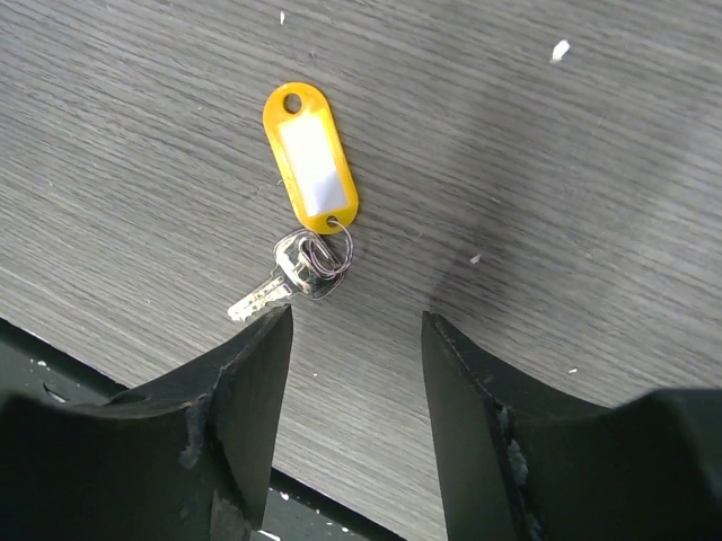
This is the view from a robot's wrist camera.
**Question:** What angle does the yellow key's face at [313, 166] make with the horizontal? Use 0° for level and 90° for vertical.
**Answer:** 8°.

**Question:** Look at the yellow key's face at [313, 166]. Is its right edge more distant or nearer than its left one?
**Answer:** Nearer.

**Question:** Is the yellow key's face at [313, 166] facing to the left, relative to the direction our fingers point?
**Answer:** Yes.

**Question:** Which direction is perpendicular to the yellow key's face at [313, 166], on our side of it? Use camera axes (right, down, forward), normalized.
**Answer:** [-0.15, 0.29, -0.94]

